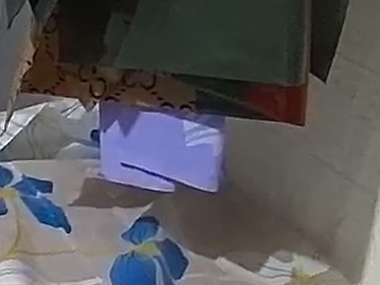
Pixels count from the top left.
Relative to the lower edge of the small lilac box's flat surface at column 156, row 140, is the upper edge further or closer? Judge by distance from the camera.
Closer

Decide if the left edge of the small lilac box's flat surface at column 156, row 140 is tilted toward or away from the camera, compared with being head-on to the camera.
Away from the camera

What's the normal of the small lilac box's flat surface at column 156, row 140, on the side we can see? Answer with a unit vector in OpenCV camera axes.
x=-0.47, y=0.28, z=-0.84

